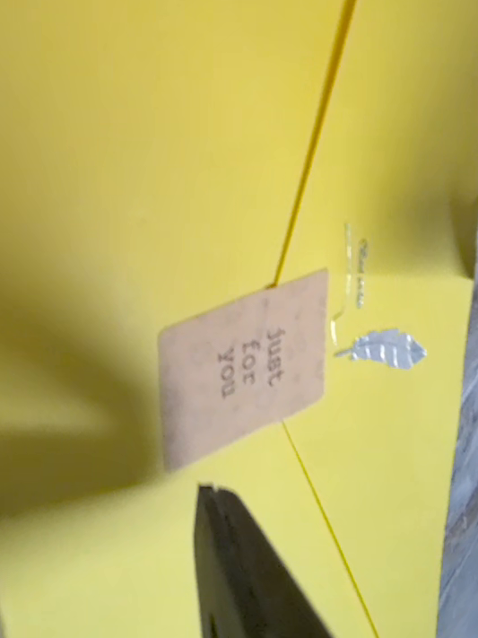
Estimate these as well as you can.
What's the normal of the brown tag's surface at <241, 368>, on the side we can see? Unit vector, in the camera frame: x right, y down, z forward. (0.66, 0.36, -0.66)
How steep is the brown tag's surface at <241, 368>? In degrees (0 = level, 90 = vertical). 4°.
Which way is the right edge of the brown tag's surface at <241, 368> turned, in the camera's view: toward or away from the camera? Away.
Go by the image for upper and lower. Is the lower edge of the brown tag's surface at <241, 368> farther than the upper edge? Yes.
